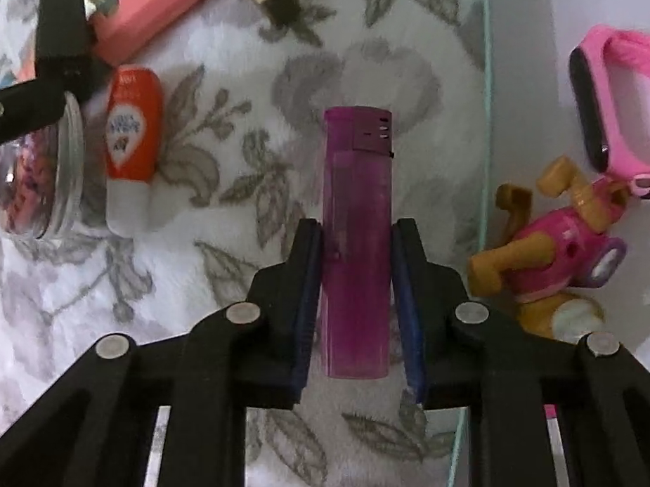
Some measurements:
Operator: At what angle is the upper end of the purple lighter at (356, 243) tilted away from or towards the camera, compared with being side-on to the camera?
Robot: Towards by 7 deg.
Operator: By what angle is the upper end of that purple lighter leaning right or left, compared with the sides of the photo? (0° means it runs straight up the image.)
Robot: 0 deg.
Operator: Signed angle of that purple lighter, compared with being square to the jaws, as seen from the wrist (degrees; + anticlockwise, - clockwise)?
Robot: 0
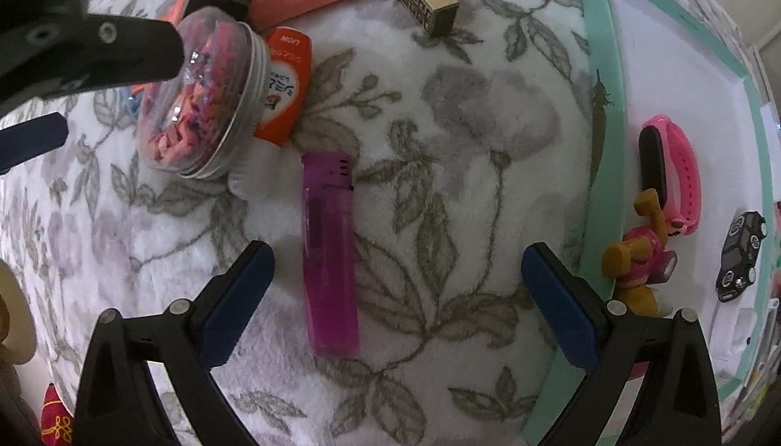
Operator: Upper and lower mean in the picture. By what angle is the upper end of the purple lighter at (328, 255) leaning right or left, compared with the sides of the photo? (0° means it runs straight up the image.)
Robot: Left by 1 deg.
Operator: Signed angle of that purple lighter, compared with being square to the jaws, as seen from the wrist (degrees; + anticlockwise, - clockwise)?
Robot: 2
